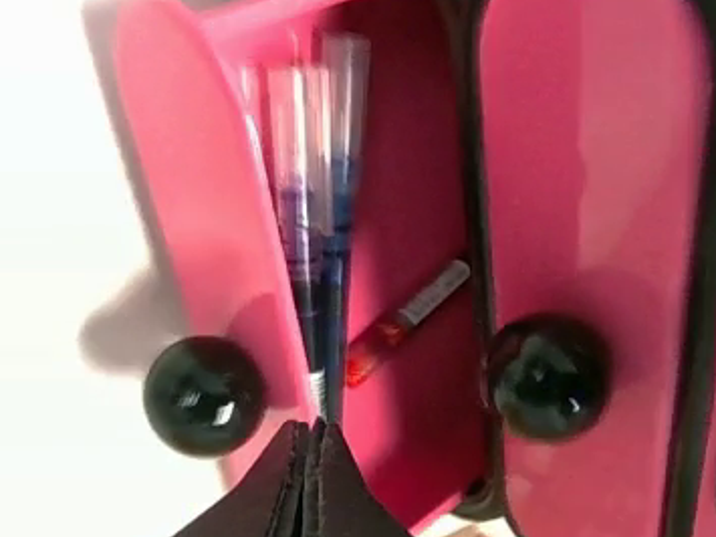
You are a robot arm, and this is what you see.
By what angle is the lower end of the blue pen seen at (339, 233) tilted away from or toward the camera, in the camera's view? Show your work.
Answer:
Ends: lower (330, 420); upper (349, 35)
Axis, upper to lower (right, down, forward): [-0.06, 0.93, 0.35]
Result: 19 deg away.
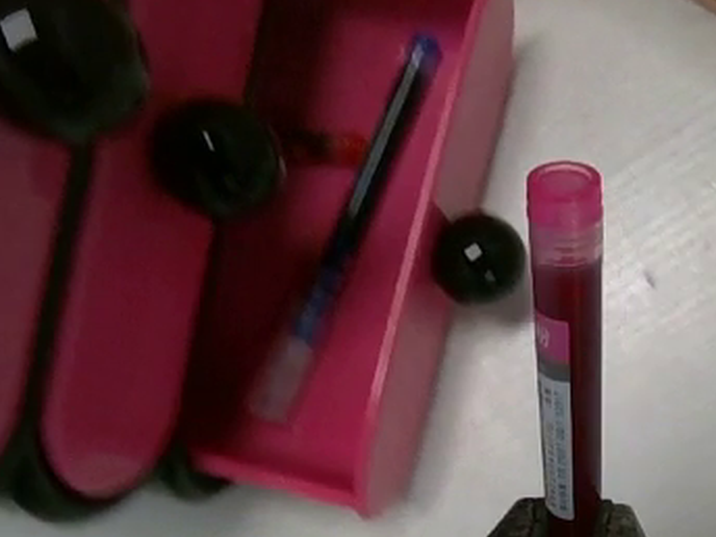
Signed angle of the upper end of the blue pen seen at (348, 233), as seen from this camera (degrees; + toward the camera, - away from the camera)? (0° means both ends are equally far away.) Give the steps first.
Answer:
Ends: upper (432, 39); lower (268, 420)
Axis, lower to upper (right, down, forward): [0.40, -0.91, 0.04]
Result: -5
